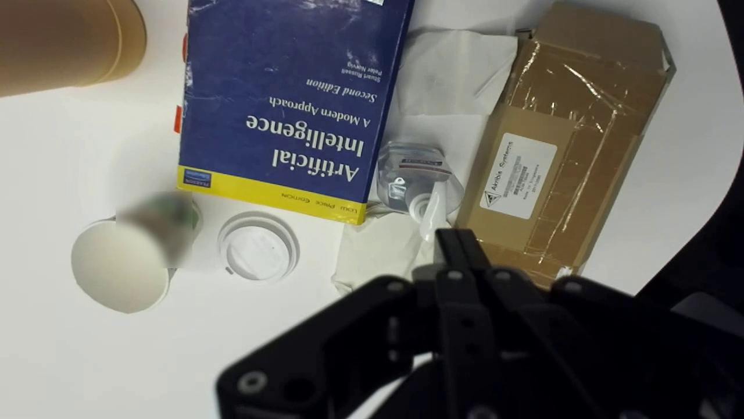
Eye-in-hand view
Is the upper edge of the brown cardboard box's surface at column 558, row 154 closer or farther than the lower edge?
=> Closer
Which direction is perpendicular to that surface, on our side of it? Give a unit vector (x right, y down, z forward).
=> (-0.12, 0.37, -0.92)
